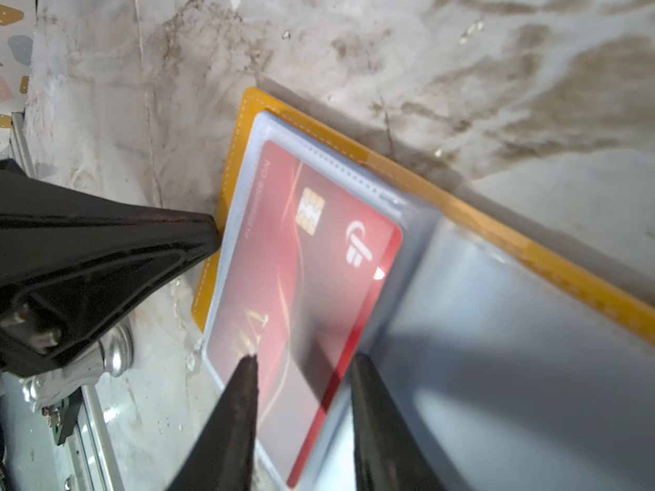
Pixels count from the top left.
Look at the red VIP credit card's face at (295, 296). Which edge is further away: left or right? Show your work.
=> Normal (right, down, forward): x=-0.63, y=0.13, z=-0.76
Result: left
